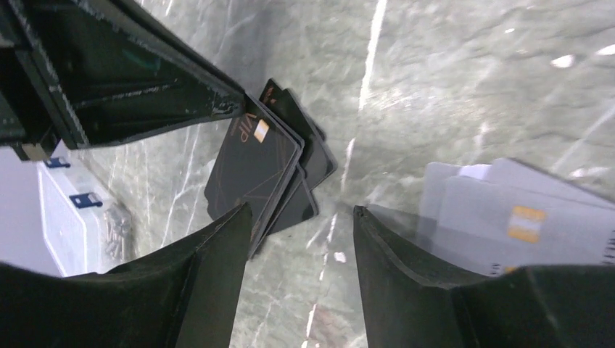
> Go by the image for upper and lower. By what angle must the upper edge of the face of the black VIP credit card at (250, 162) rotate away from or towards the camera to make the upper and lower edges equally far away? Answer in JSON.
{"turn": "away", "degrees": 7}
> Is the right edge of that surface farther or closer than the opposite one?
closer
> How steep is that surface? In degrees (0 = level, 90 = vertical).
1°
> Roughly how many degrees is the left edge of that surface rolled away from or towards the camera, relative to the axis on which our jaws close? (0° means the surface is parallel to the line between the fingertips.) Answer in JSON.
{"direction": "away", "degrees": 39}
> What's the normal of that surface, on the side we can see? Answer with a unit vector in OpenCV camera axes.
(-0.64, 0.11, -0.76)
